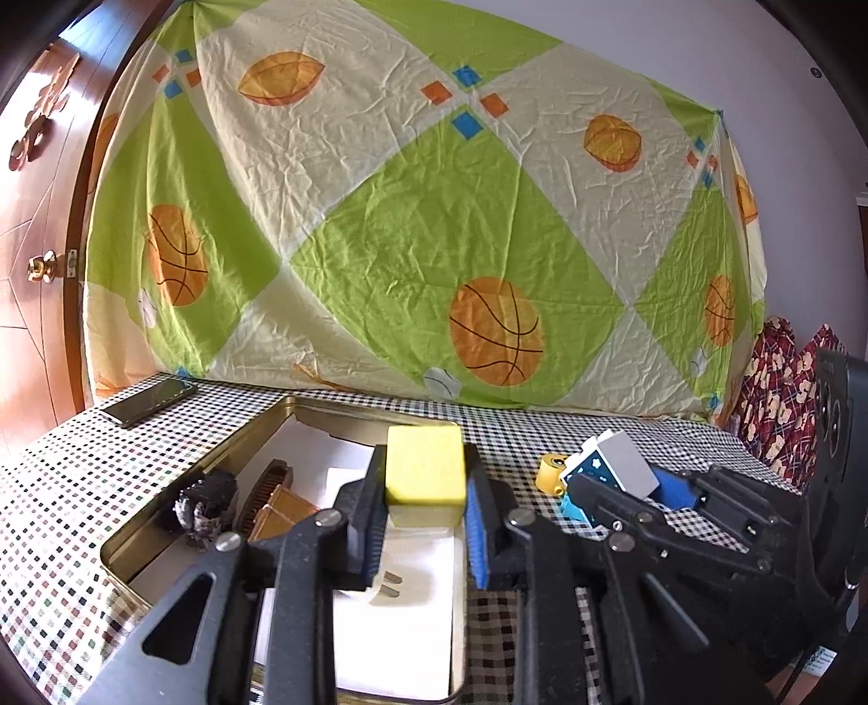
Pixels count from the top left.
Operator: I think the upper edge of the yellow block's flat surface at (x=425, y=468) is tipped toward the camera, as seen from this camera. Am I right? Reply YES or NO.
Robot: NO
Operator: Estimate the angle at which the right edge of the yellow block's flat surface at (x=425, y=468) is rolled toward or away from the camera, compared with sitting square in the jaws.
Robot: Toward the camera by 2°
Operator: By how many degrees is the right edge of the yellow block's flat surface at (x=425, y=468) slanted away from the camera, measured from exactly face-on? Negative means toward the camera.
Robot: -1
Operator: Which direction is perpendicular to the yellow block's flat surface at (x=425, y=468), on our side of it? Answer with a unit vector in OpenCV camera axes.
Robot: [0.00, -0.68, -0.73]
